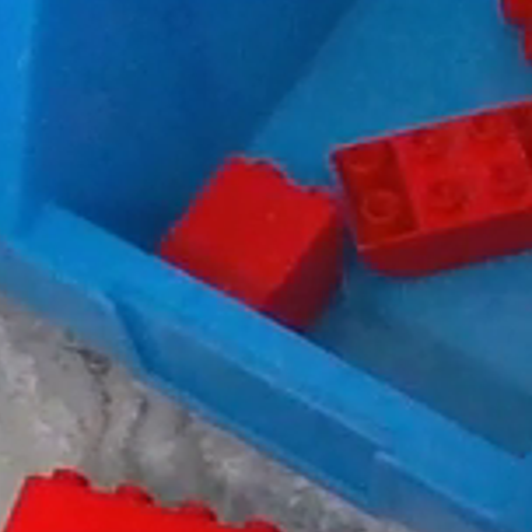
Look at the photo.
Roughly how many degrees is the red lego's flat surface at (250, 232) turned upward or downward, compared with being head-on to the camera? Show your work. Normal (right, down, forward): (-0.08, -0.56, -0.82)
Result: 36° upward
